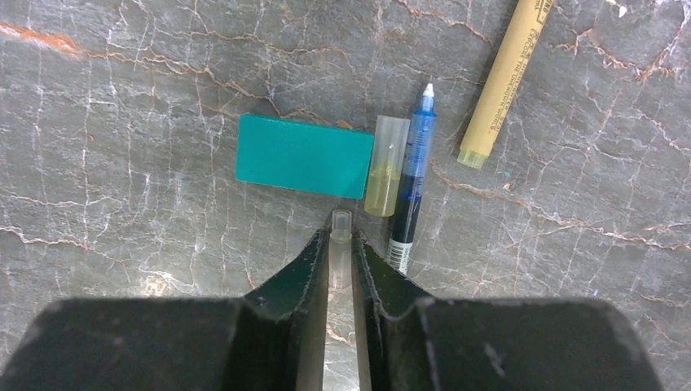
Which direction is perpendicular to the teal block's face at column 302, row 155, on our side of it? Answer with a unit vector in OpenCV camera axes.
(0.01, 0.28, -0.96)

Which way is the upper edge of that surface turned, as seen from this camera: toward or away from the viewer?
toward the viewer

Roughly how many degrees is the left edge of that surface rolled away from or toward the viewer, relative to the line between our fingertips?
0°

